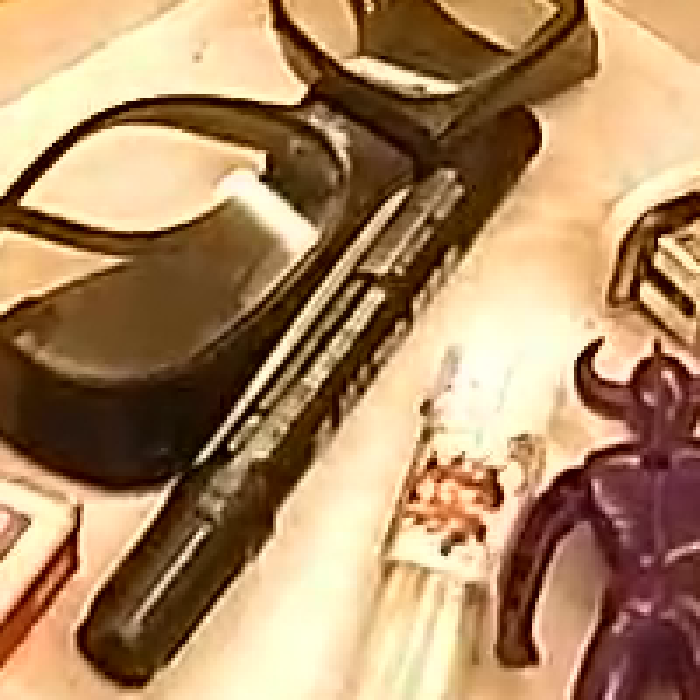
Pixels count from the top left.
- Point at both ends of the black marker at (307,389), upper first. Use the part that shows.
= (513,106) and (99,672)
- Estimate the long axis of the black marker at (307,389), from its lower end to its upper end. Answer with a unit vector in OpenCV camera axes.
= [0.47, -0.65, 0.60]
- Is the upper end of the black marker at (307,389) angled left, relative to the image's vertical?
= No
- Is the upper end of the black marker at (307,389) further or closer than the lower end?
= Further
